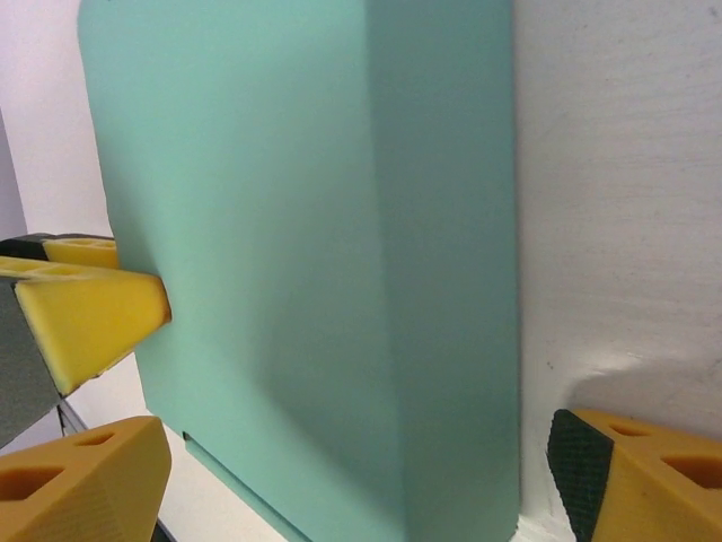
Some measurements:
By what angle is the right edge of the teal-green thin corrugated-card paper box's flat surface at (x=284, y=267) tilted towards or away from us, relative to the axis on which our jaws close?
42° towards
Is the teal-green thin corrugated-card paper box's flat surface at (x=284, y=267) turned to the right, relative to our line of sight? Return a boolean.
false
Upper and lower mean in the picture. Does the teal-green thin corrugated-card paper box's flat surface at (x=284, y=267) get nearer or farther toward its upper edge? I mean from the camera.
nearer
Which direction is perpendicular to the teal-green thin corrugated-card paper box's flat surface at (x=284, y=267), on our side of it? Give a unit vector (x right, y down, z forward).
[-0.67, 0.19, -0.71]
